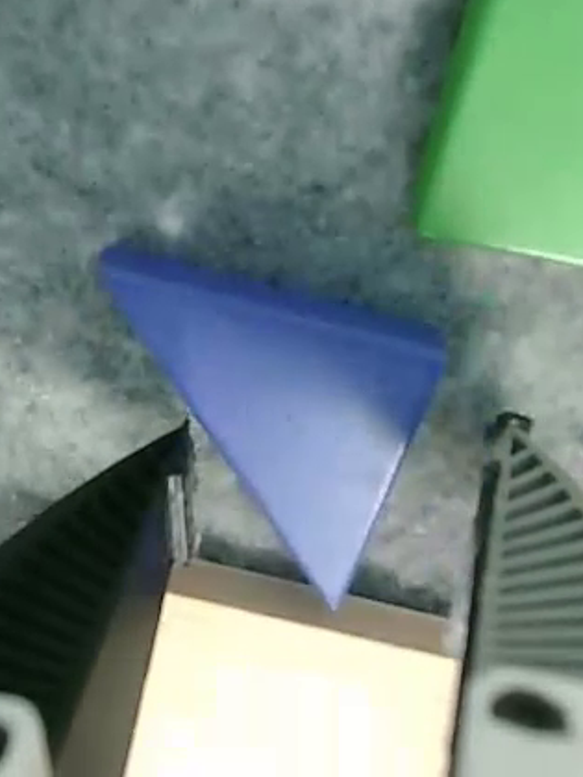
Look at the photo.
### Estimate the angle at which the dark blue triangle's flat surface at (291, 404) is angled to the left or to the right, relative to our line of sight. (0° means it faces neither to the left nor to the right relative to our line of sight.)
6 degrees to the left

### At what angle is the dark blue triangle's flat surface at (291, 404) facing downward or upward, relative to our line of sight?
29 degrees downward

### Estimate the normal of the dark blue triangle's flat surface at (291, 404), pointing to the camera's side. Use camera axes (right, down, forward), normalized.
x=-0.10, y=0.47, z=-0.88

